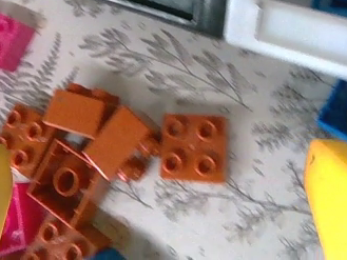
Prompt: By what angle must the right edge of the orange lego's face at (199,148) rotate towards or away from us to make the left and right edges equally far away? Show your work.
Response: Normal (right, down, forward): x=-0.20, y=-0.11, z=-0.97
Result: Turn it away from us by 8 deg

